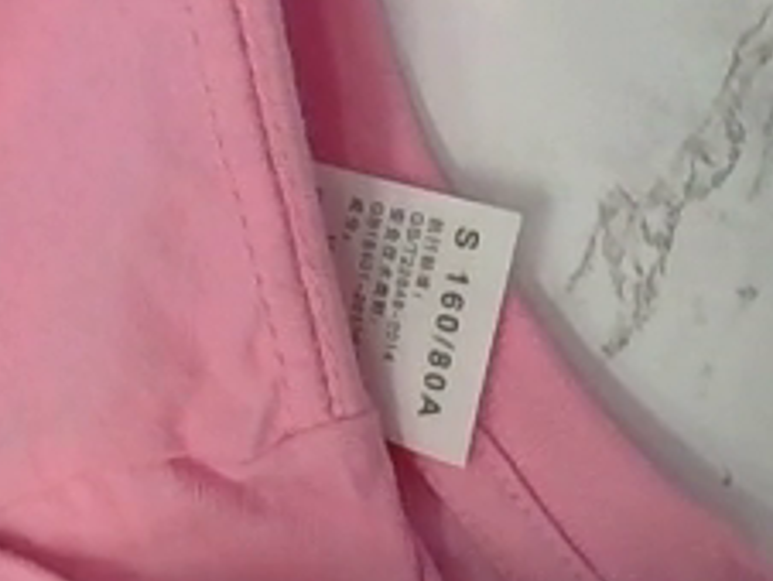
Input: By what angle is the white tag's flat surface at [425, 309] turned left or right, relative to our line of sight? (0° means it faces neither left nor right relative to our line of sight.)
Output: left by 23°
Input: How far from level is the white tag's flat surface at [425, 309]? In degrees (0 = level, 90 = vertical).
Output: 5°
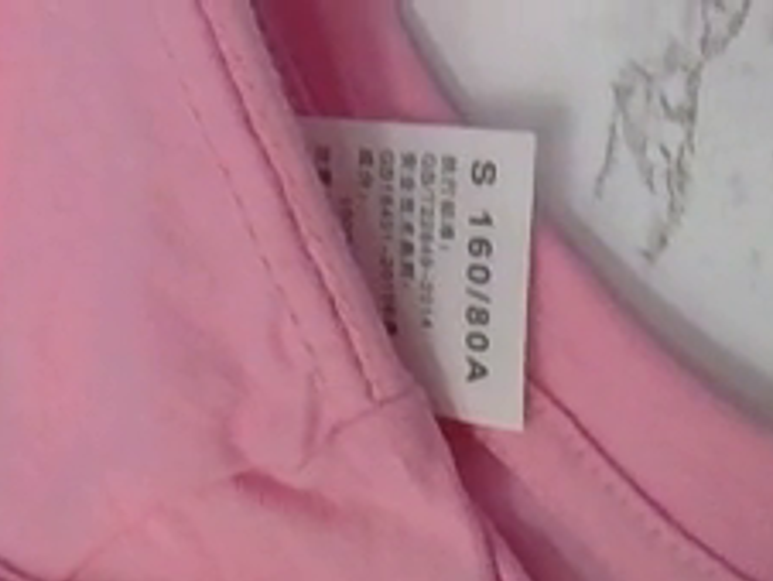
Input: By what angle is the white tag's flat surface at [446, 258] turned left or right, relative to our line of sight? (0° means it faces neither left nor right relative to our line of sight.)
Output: left by 30°
